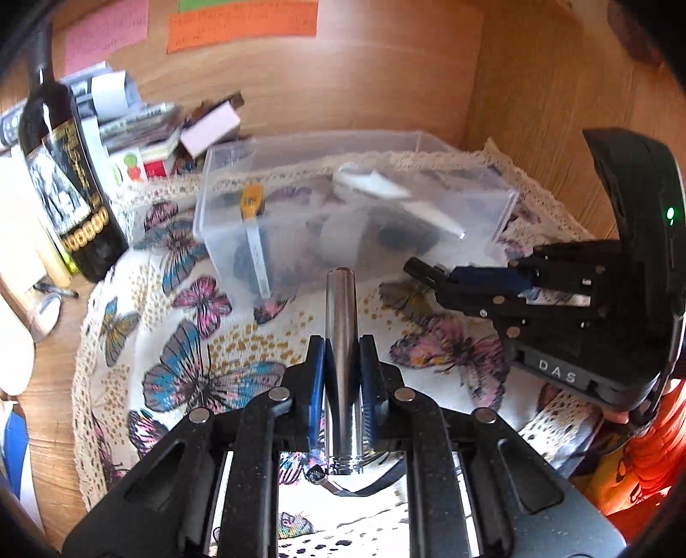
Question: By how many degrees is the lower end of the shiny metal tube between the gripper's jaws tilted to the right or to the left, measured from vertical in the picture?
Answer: 1 degree right

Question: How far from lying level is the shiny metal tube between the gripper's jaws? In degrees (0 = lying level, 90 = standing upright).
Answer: 8 degrees

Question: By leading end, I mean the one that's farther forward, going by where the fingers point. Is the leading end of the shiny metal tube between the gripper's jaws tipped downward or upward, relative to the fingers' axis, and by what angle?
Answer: 40 degrees up

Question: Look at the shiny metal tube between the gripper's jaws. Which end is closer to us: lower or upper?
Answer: lower

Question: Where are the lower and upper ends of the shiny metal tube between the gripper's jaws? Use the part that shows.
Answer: [344, 474] and [339, 268]

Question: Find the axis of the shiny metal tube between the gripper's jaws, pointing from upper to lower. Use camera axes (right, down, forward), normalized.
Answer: x=0.02, y=0.82, z=-0.57

